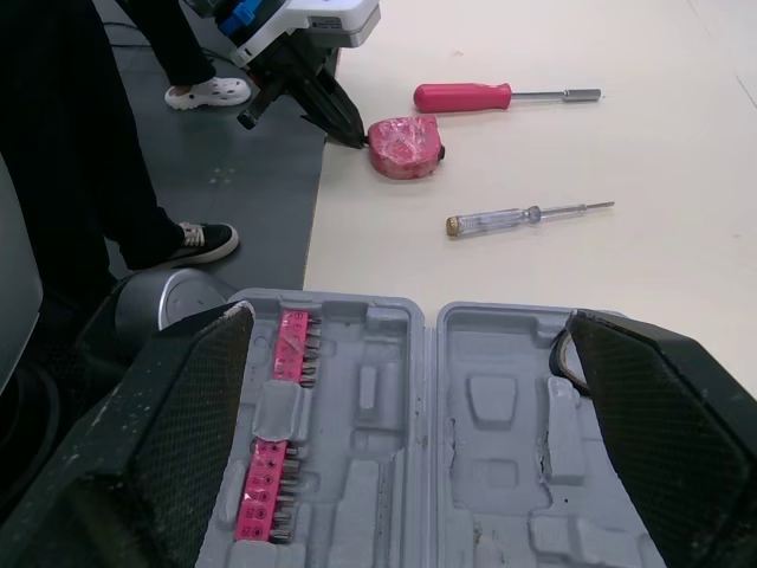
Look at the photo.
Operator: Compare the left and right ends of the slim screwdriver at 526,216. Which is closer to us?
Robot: the left end
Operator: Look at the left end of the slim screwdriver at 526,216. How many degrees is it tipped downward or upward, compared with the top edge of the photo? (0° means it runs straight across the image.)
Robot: 8 deg downward
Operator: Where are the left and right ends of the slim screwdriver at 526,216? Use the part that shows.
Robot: 446,227 and 614,204
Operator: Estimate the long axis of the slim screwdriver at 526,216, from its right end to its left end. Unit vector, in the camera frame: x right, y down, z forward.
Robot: (-0.98, 0.15, -0.15)
